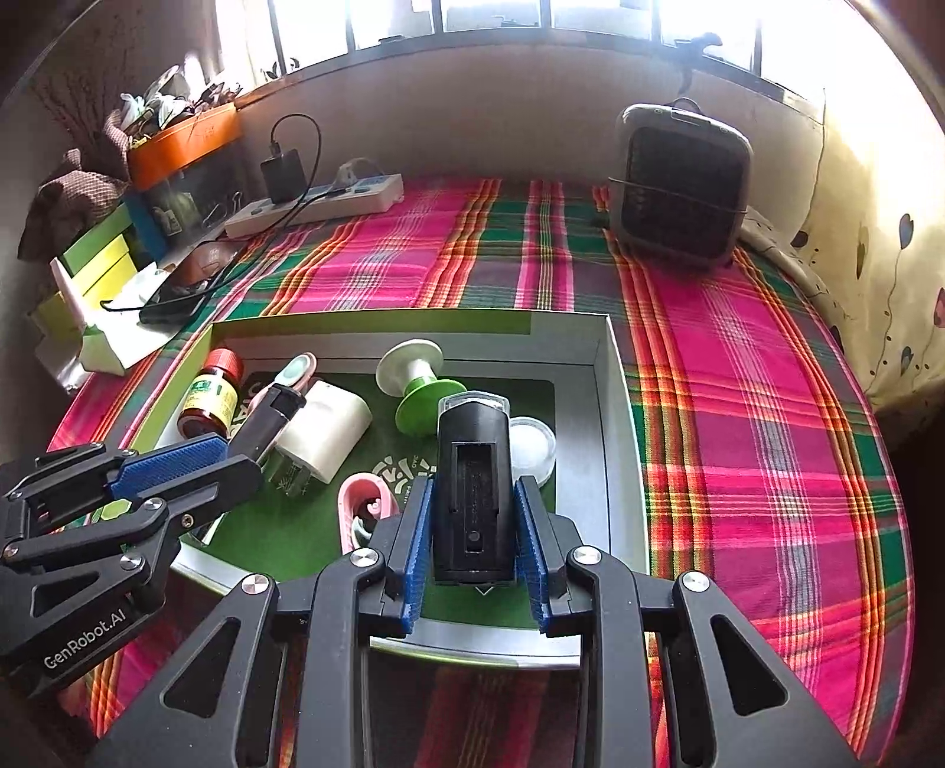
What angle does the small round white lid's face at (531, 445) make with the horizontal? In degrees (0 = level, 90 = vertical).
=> 7°
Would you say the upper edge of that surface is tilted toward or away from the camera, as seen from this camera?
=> away from the camera
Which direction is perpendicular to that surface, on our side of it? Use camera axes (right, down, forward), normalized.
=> x=-0.08, y=-0.56, z=-0.82
